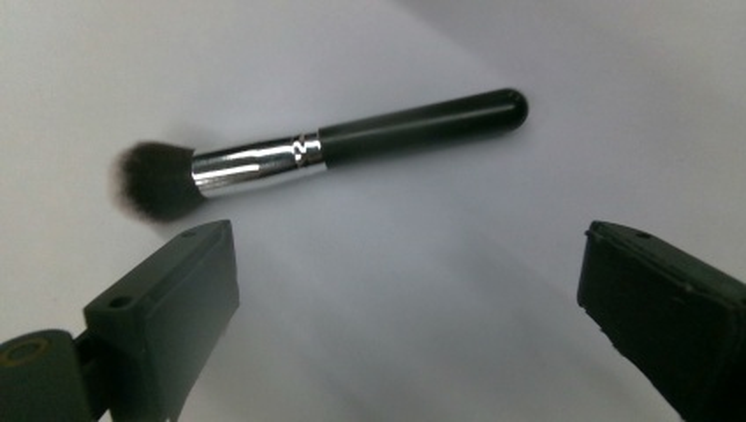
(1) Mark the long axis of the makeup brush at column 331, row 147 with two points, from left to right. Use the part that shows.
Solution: column 120, row 193 and column 527, row 105
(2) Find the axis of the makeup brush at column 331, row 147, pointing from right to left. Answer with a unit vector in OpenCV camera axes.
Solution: (-0.98, 0.20, 0.04)
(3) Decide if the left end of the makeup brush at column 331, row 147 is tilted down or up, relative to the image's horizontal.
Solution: down
